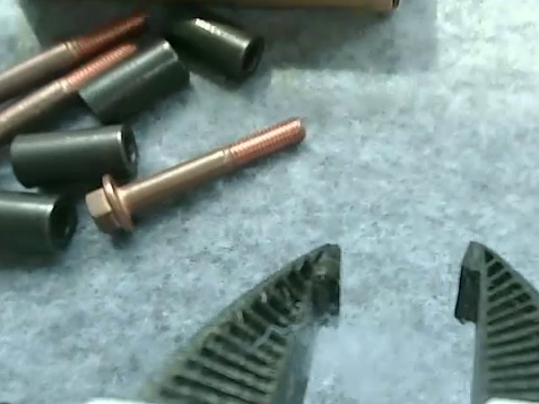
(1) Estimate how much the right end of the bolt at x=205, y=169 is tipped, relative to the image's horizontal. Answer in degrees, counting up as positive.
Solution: 23
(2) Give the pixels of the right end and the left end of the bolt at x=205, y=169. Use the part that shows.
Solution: x=304, y=127 and x=92, y=217
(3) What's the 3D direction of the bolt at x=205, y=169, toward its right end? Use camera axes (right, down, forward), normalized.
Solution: [0.90, -0.43, 0.12]
